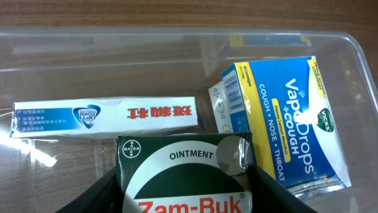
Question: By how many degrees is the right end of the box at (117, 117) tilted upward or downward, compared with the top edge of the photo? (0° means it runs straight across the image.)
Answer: Upward by 2 degrees

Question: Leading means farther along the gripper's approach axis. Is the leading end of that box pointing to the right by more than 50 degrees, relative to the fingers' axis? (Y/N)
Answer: Y

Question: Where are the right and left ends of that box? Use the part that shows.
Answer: (196, 113) and (10, 121)

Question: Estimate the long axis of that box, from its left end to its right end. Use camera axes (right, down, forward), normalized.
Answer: [0.95, -0.03, 0.31]

